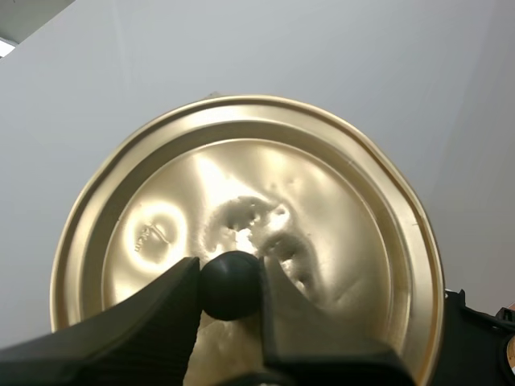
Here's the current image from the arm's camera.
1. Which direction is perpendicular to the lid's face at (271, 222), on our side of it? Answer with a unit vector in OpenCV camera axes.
[-0.05, -0.15, -0.99]
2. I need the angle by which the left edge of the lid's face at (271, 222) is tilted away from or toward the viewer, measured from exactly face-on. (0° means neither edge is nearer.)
Away by 1 deg
